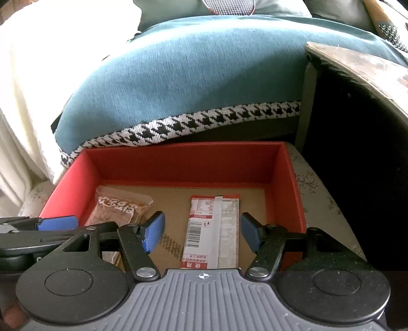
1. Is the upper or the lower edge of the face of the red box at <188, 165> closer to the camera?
upper
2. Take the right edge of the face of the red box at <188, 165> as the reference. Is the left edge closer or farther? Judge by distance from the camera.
farther
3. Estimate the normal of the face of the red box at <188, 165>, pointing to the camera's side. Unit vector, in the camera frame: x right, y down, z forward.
[-0.12, 0.61, -0.78]
